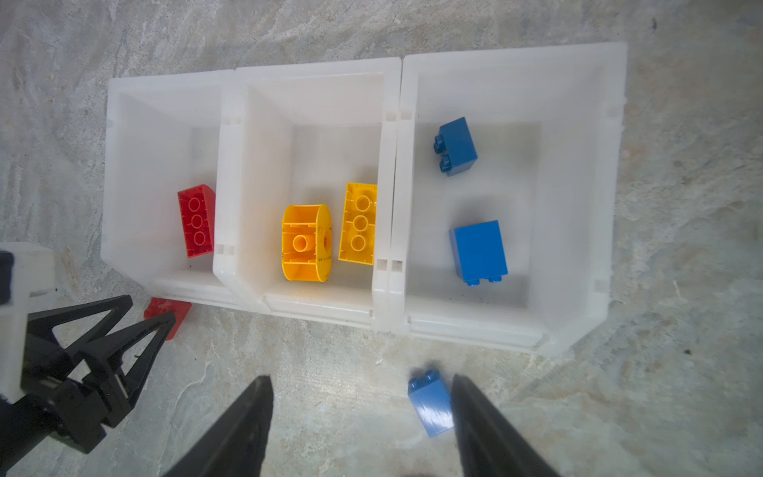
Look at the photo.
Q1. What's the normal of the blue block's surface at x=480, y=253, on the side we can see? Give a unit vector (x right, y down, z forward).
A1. x=-0.13, y=0.01, z=-0.99

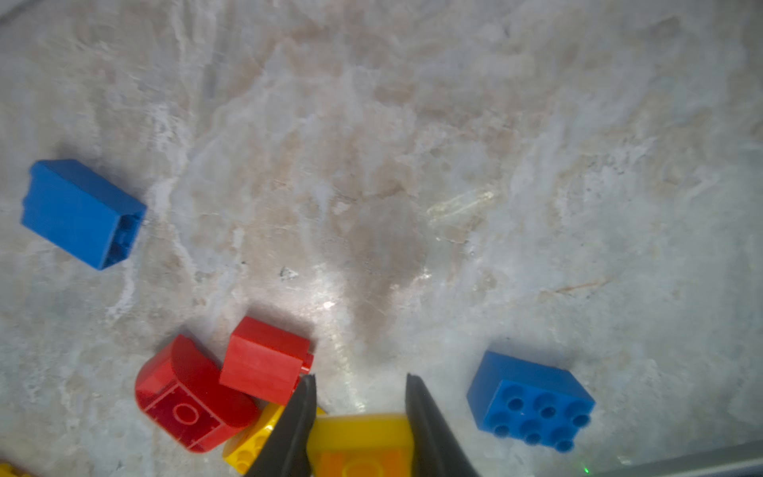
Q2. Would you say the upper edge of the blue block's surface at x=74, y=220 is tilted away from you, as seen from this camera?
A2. no

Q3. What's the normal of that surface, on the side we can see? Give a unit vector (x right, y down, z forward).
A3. x=0.02, y=0.30, z=-0.95

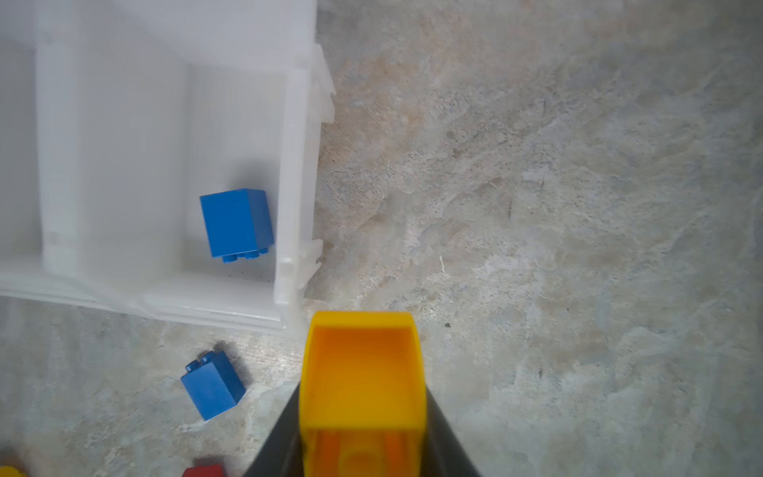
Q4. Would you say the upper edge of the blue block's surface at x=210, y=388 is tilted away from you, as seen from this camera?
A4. no

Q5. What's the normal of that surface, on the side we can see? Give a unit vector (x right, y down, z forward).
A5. x=0.00, y=0.11, z=-0.99

